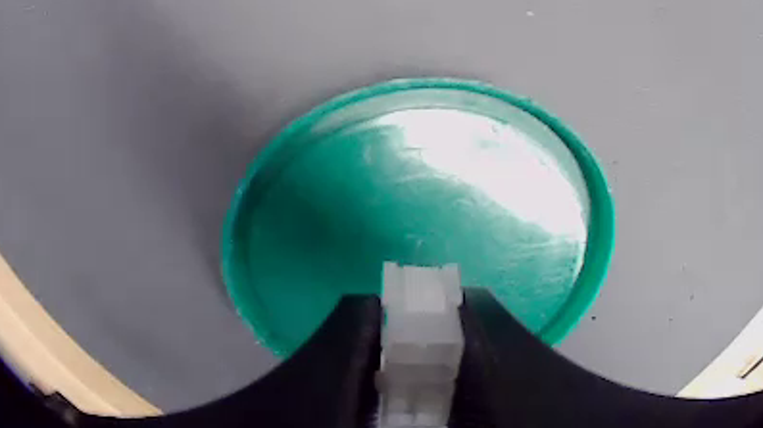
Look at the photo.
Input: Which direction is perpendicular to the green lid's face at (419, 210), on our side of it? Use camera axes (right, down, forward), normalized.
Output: (0.03, 0.34, -0.94)
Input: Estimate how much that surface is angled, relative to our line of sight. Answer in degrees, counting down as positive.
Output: 19
